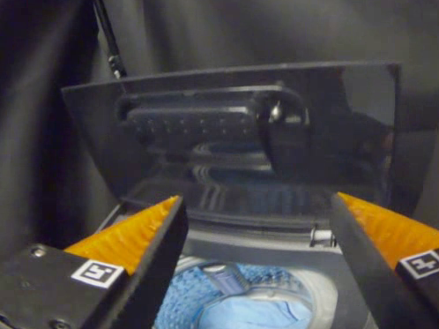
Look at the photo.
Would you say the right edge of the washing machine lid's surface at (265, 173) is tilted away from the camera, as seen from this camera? no
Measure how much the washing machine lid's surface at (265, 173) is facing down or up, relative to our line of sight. 45° down
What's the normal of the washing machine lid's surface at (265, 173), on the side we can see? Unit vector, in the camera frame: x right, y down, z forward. (-0.34, 0.66, -0.66)
